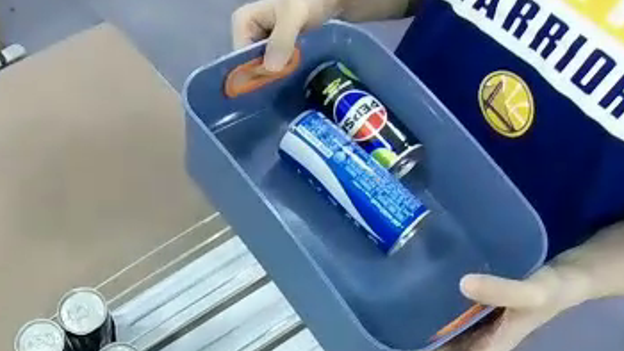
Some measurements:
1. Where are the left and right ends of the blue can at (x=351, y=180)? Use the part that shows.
(x=289, y=126) and (x=412, y=235)
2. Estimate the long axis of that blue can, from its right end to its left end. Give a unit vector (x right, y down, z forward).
(-0.71, -0.63, 0.30)
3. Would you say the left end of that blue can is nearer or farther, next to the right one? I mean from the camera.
Farther
